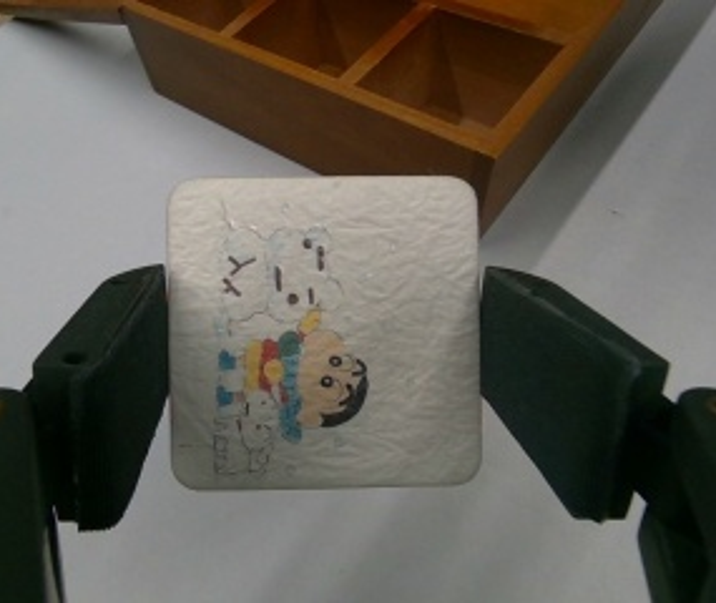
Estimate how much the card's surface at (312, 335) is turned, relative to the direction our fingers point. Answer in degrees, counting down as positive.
-18

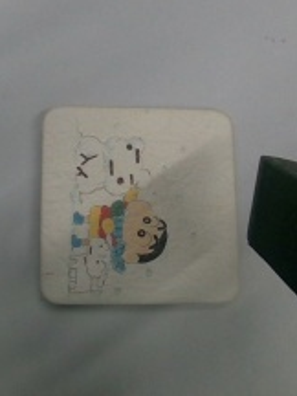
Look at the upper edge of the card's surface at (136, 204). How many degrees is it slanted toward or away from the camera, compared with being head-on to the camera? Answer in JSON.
{"direction": "away", "degrees": 5}

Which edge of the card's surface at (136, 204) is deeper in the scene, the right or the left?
right

